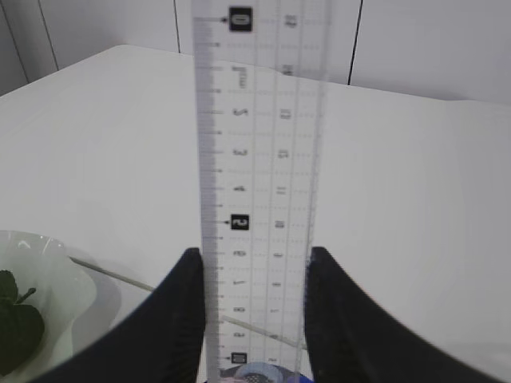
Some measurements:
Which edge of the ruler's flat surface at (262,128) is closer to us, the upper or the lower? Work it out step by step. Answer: Normal (right, down, forward): [-0.03, 0.40, -0.92]
Result: The upper edge.
